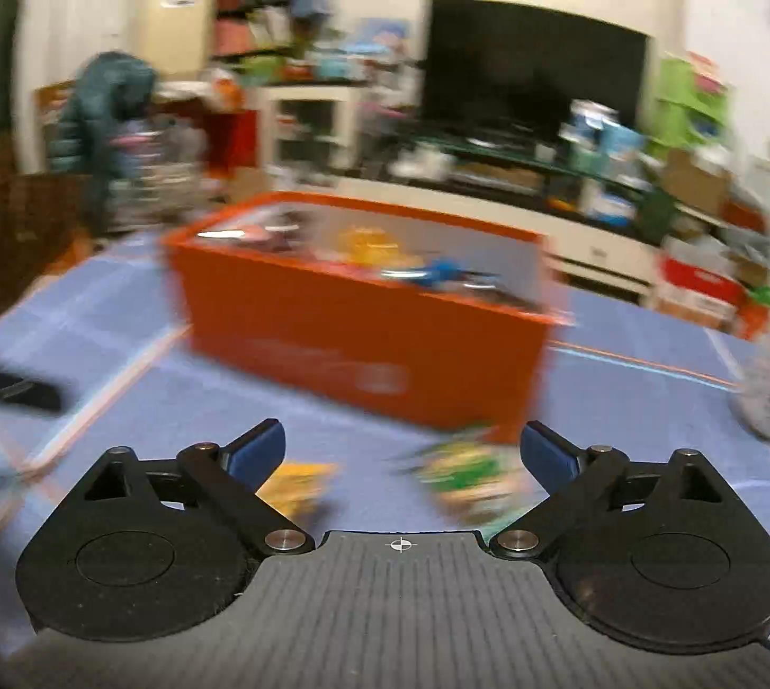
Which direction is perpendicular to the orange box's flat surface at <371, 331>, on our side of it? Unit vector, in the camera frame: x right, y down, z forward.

[-0.32, 0.53, -0.79]

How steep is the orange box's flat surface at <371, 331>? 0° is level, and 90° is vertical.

90°

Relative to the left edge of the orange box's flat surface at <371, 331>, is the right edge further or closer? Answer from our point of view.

closer

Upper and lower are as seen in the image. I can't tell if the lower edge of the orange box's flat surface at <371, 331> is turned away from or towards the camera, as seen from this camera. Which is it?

away

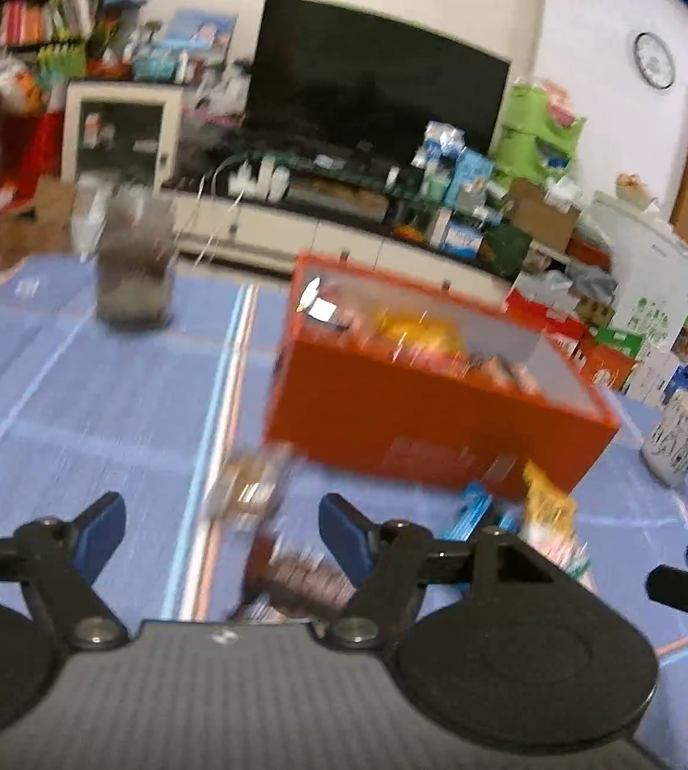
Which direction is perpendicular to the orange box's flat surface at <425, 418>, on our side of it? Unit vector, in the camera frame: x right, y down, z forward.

[0.05, 0.56, -0.83]

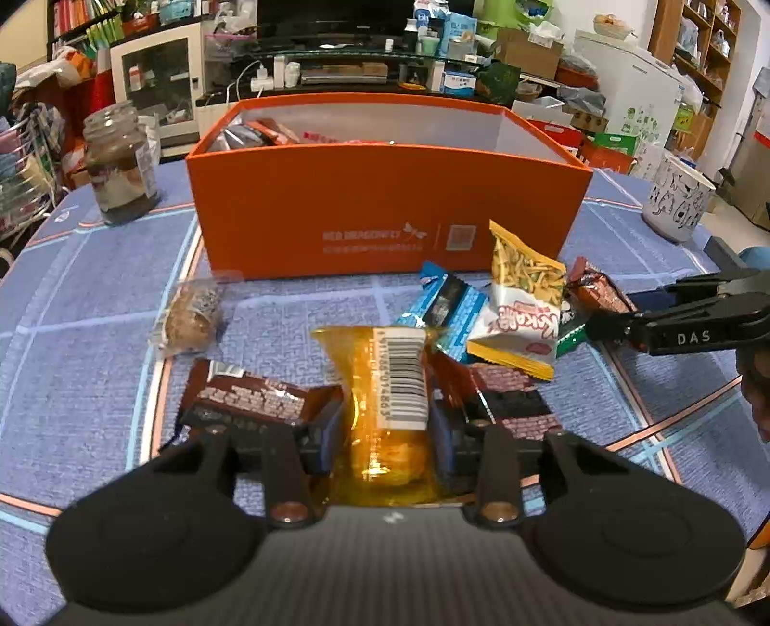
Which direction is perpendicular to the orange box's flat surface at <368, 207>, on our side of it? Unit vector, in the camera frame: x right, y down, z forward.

[0.14, 0.72, -0.68]

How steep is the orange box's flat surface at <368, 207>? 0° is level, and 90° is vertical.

90°

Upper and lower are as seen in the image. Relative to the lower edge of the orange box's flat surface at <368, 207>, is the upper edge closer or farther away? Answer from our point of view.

closer

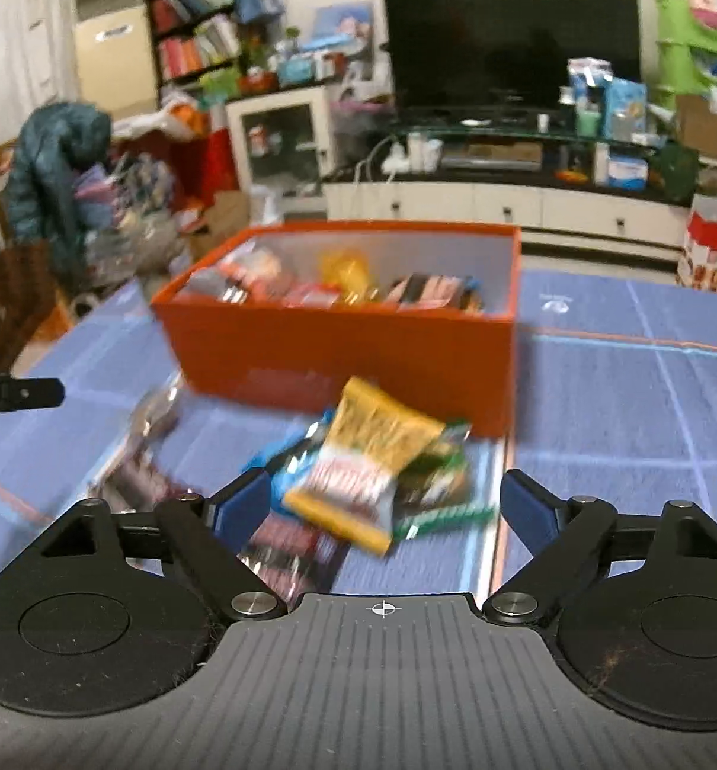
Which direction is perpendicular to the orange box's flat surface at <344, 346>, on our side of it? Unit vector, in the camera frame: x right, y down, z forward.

[-0.33, 0.62, -0.71]

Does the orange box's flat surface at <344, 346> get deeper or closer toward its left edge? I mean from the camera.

deeper

